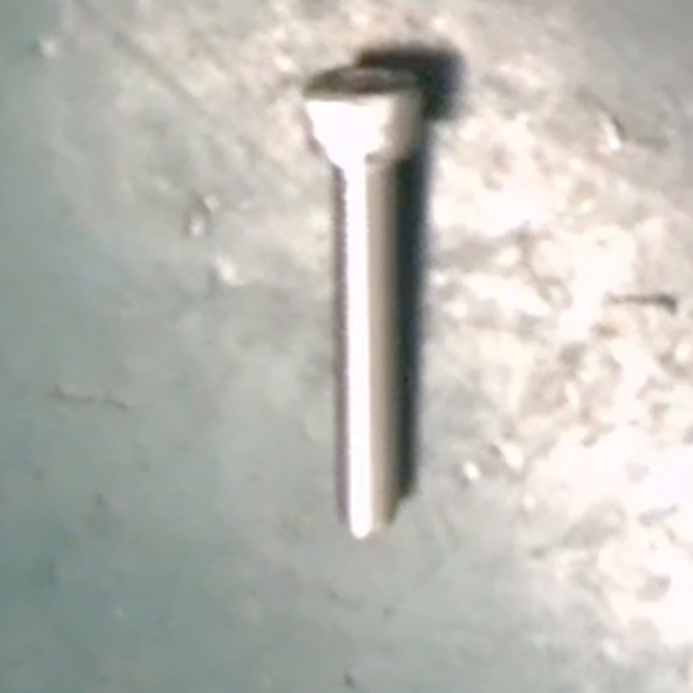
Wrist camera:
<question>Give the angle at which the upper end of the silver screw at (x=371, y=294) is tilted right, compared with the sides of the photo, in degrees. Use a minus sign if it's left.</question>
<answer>-1</answer>
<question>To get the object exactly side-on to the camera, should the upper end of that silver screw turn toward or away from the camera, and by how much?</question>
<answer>Turn it away from the camera by 26 degrees</answer>
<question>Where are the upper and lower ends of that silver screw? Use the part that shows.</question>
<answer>(x=367, y=63) and (x=376, y=534)</answer>
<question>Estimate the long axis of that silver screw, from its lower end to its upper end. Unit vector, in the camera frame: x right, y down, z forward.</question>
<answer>(-0.05, -0.89, -0.45)</answer>
